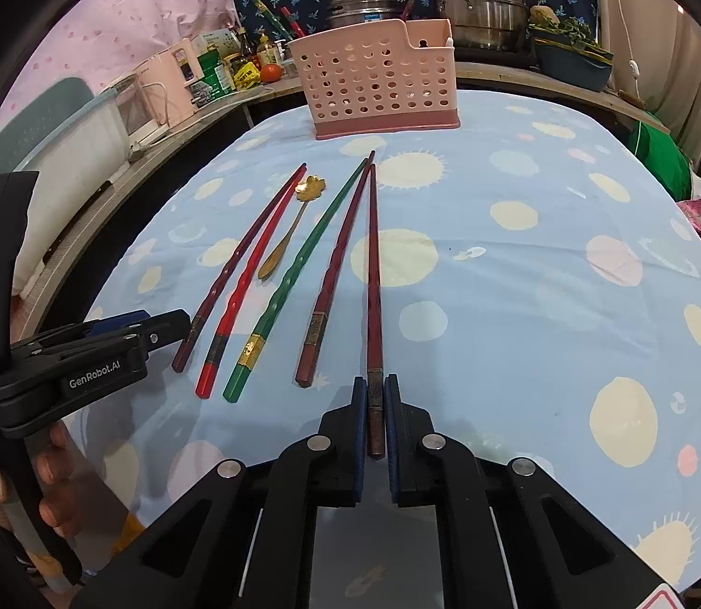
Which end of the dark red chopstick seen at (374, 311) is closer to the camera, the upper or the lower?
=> The lower end
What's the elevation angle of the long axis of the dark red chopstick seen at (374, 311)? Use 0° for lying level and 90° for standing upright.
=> 1°
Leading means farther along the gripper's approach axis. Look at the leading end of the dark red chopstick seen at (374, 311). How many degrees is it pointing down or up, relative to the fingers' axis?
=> 40° up
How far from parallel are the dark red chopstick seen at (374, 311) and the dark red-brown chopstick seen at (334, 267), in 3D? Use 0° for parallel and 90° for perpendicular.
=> 8°
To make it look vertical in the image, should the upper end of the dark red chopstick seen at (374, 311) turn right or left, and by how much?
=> Turn it 1° right
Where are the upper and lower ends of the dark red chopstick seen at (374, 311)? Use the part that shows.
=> (372, 164) and (376, 458)
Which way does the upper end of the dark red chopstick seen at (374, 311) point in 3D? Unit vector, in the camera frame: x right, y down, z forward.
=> [0.04, -0.79, 0.61]
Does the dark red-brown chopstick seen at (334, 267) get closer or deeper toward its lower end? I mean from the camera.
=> Closer
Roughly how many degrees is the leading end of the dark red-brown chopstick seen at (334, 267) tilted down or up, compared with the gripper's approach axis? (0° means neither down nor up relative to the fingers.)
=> 42° up
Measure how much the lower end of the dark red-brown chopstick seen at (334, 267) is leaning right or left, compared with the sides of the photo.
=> 17° left
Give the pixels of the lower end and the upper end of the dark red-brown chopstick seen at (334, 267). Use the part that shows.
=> (302, 386) and (372, 150)
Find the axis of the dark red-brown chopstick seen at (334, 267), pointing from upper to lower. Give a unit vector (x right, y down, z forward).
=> [-0.18, 0.81, -0.56]
